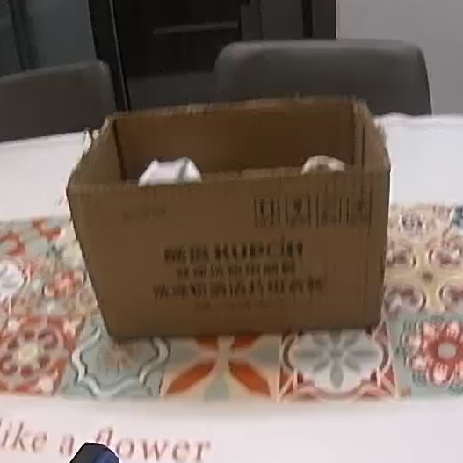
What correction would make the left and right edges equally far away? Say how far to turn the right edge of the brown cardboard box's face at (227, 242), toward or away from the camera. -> turn it away from the camera by 5°
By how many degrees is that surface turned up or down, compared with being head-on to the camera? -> down by 35°
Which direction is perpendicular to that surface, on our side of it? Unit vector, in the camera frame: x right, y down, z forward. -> [-0.06, 0.56, -0.83]
